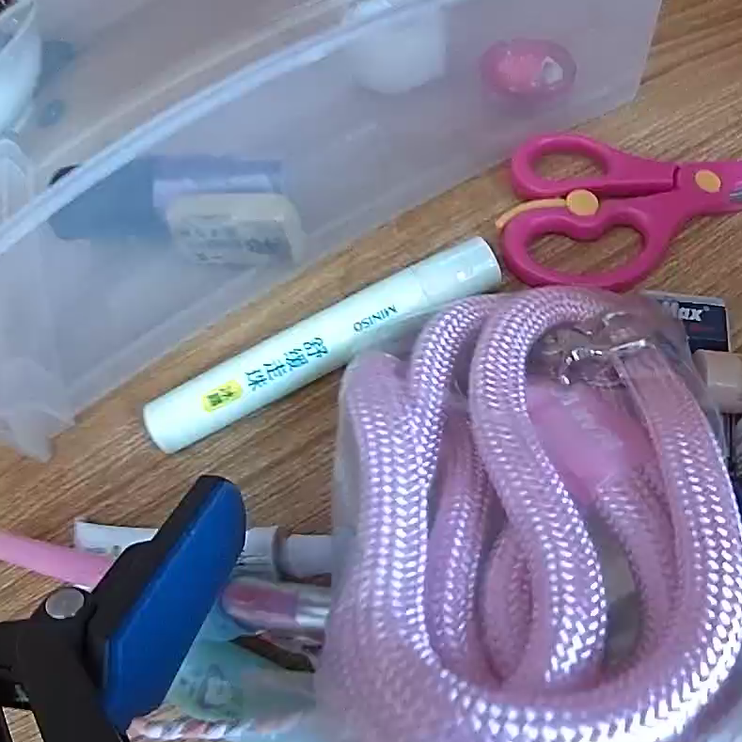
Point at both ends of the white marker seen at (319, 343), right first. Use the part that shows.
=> (491, 249) and (151, 440)
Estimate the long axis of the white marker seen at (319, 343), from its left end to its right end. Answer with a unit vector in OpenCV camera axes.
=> x=0.87, y=-0.49, z=0.01
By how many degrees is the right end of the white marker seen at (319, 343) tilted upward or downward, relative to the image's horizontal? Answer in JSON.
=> {"direction": "up", "degrees": 29}
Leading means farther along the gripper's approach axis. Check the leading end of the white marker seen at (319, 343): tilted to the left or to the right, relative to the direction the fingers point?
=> Right.
